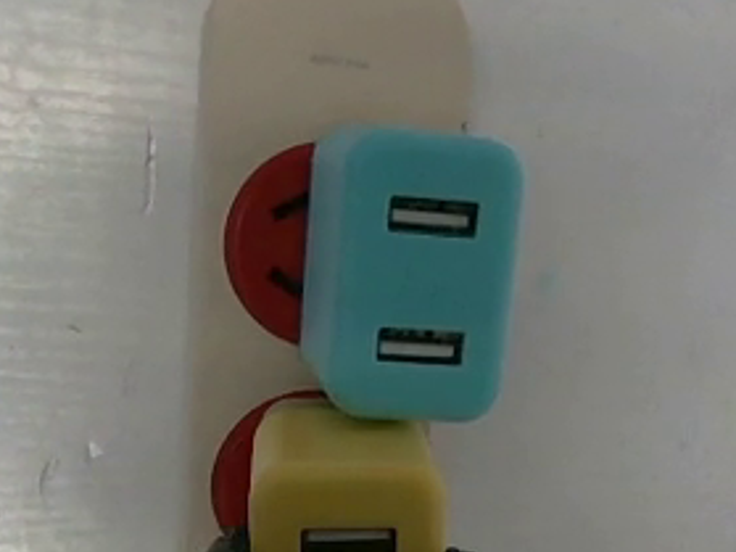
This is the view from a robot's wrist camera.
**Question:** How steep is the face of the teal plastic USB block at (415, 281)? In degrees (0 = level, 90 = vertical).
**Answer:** 2°

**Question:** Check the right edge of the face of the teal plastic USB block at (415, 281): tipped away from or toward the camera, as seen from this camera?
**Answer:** away from the camera

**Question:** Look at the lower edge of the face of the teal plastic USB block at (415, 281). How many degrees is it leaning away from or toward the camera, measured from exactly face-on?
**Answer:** away from the camera by 4°

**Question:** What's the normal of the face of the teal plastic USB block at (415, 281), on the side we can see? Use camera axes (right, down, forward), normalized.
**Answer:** (0.16, 0.06, -0.99)

